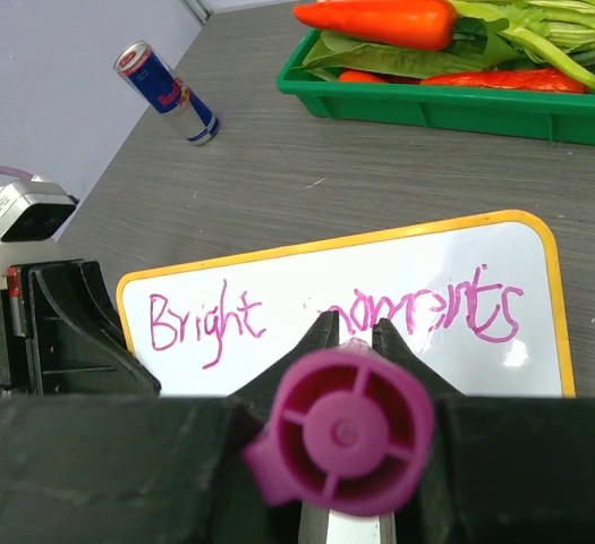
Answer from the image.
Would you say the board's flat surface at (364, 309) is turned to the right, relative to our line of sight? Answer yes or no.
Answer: no
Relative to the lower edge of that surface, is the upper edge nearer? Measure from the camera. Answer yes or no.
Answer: yes
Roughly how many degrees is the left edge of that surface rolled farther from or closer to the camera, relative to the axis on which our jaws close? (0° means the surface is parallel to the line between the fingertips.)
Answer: farther by 23 degrees
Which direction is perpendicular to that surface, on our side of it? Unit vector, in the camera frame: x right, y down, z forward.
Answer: [-0.52, 0.12, -0.85]
